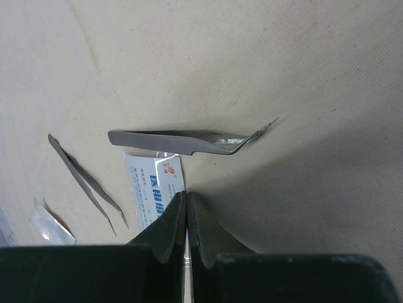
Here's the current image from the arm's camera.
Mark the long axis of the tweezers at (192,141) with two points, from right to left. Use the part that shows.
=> (275,142) and (108,141)
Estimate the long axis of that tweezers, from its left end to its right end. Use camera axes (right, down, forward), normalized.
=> x=0.76, y=0.03, z=-0.65
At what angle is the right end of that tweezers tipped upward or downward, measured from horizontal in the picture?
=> 0 degrees
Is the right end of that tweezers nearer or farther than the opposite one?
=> nearer
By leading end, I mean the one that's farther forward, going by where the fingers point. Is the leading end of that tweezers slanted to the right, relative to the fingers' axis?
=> no
